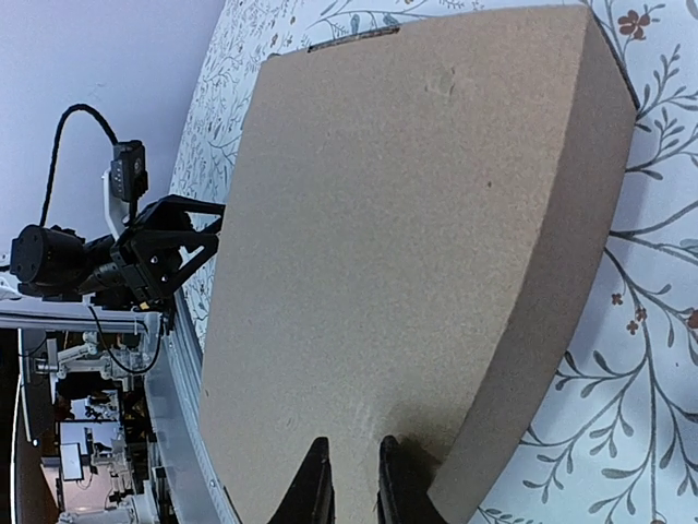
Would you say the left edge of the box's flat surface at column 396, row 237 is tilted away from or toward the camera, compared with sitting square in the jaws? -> Away from the camera
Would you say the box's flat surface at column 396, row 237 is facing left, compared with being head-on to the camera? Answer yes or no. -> Yes
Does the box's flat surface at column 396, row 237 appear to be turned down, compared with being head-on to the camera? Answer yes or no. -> No
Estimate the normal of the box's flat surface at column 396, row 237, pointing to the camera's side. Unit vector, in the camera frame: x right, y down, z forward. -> x=-0.75, y=-0.08, z=-0.65
